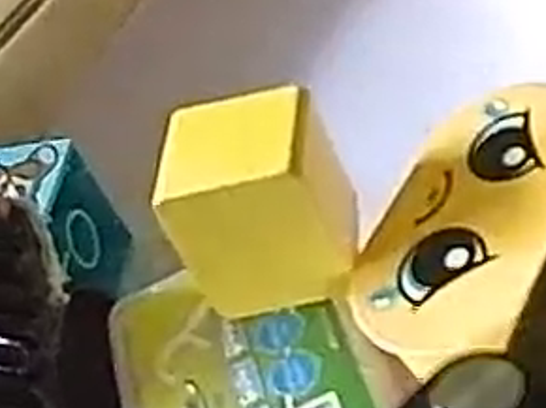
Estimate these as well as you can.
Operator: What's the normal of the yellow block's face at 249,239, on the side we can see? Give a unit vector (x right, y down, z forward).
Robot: x=-0.16, y=0.59, z=-0.79
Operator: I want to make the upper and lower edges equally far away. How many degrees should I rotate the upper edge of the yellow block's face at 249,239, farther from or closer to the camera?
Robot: turn it farther from the camera by 39 degrees
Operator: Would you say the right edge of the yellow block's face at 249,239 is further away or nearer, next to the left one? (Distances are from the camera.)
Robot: nearer
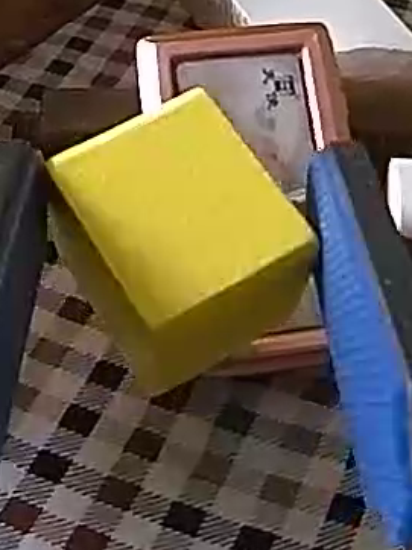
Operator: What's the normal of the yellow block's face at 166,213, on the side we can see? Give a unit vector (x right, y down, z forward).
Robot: x=0.07, y=-0.32, z=-0.94
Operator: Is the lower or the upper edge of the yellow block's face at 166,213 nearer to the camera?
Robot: lower
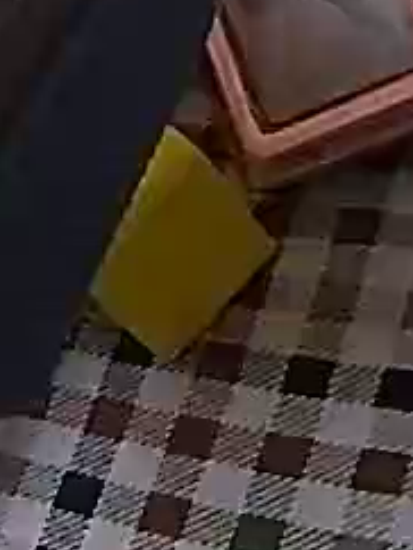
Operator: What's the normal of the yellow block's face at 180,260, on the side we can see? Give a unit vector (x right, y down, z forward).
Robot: x=0.53, y=0.50, z=-0.68
